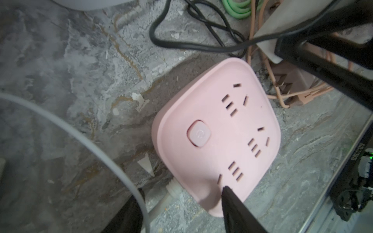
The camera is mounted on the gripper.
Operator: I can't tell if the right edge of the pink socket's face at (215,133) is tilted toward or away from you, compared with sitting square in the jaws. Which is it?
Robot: away
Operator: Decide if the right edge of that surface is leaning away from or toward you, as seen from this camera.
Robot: away
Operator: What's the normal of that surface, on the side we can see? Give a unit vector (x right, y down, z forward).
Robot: [0.36, 0.03, -0.93]
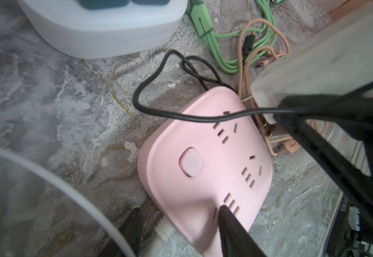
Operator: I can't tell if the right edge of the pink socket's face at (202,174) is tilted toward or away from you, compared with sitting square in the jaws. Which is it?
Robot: away
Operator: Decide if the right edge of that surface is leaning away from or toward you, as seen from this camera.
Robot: away
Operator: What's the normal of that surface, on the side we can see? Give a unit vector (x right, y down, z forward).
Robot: [0.47, -0.12, -0.88]
